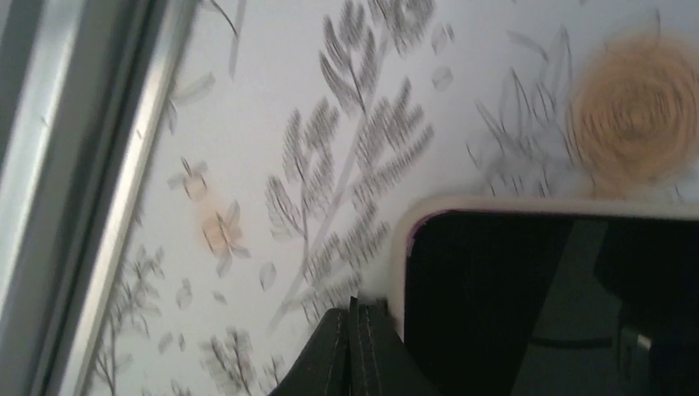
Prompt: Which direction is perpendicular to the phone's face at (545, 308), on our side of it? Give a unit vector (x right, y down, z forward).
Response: (0.04, 0.05, -1.00)

